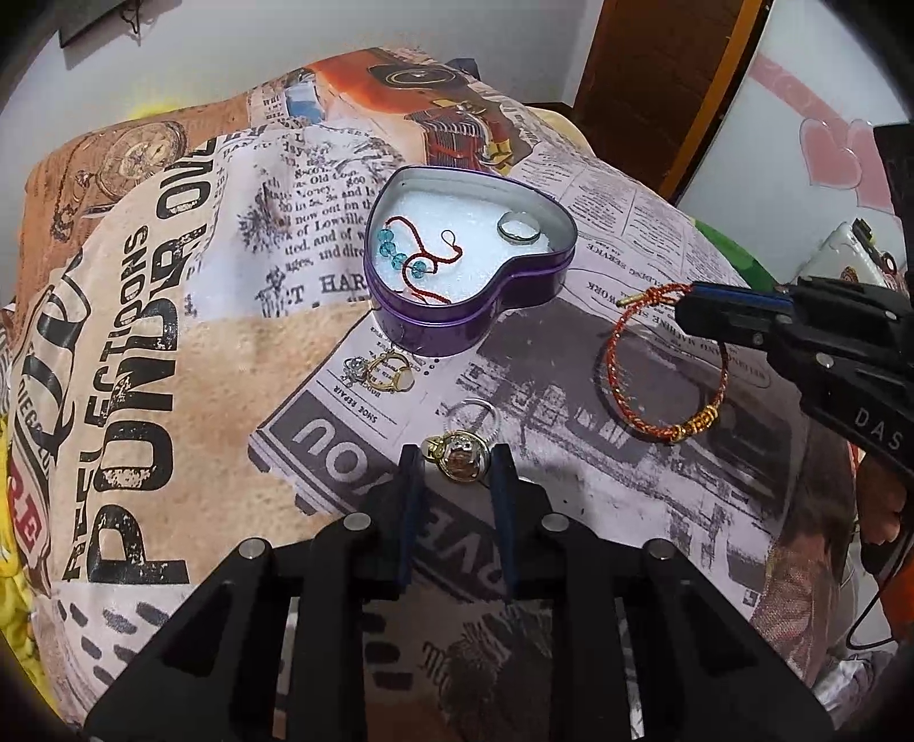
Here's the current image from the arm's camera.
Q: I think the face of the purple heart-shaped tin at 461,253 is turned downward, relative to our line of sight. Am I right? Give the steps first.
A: Normal (right, down, forward): [0.02, -0.48, -0.88]
Result: No
